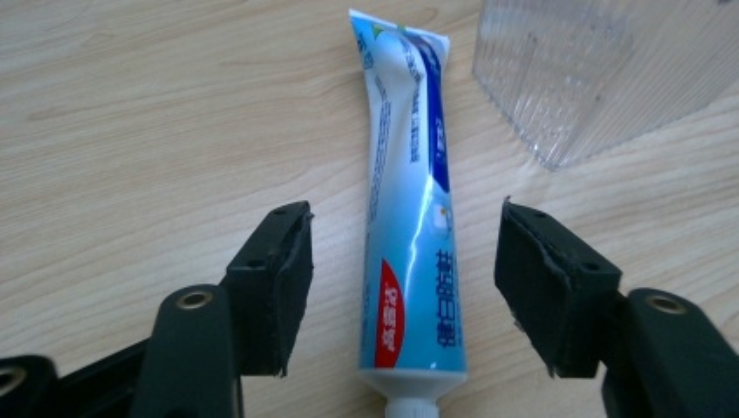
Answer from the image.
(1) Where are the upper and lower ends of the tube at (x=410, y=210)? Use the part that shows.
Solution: (x=402, y=4) and (x=417, y=417)
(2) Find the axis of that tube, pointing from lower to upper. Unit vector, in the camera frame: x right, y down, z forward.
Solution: [0.02, -0.88, 0.48]
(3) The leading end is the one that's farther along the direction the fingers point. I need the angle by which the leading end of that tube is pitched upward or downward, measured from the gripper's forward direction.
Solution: 44 degrees up.
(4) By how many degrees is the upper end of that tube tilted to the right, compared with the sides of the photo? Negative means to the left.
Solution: -2
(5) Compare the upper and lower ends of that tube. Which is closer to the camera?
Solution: Lower.
